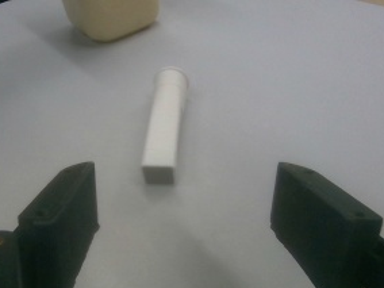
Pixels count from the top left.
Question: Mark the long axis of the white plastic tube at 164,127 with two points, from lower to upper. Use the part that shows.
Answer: 154,184 and 175,67

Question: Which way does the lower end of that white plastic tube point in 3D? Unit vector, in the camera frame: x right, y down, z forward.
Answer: (-0.07, 0.74, -0.67)

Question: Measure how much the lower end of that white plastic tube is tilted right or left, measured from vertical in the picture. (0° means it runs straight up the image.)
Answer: Left by 10°

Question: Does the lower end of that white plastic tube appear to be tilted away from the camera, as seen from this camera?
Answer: No

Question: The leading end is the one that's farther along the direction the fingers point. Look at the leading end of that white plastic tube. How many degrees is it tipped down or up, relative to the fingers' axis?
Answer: Up by 34°

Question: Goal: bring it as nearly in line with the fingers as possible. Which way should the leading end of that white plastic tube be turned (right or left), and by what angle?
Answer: Turn it left by 10°

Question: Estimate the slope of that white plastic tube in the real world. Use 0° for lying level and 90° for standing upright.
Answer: 2°

